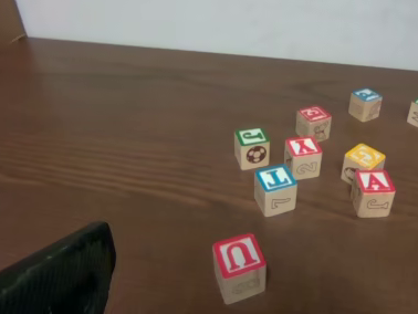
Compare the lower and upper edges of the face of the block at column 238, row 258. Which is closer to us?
The lower edge.
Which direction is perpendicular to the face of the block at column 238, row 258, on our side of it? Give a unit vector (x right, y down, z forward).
[-0.05, -0.78, -0.62]
